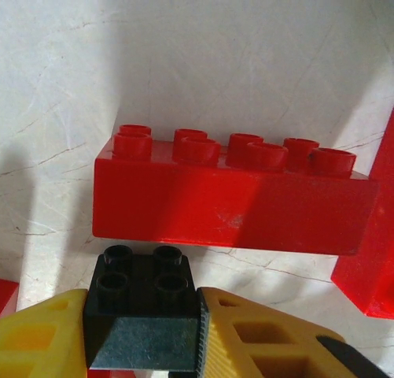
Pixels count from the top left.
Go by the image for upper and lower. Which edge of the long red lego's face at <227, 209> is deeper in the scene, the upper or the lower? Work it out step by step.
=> Normal (right, down, forward): [0.15, 0.32, -0.94]
Result: lower
